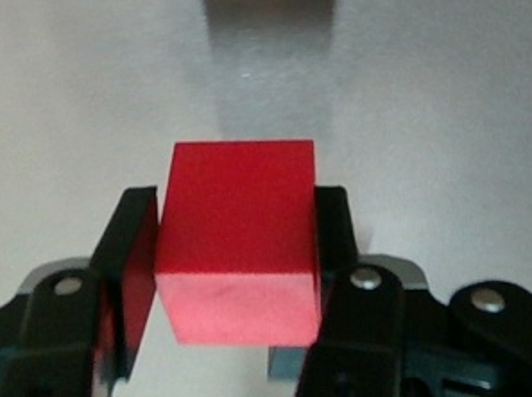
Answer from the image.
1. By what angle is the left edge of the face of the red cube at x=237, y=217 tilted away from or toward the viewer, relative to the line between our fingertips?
Away by 3°
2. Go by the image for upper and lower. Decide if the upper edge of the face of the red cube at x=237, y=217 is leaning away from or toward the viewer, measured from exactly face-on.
Away
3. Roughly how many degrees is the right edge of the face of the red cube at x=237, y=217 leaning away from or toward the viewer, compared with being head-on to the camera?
Toward by 7°
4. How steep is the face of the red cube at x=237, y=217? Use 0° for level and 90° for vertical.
87°
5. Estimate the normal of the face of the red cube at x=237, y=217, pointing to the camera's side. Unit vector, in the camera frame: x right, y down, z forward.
x=-0.08, y=-0.57, z=-0.81
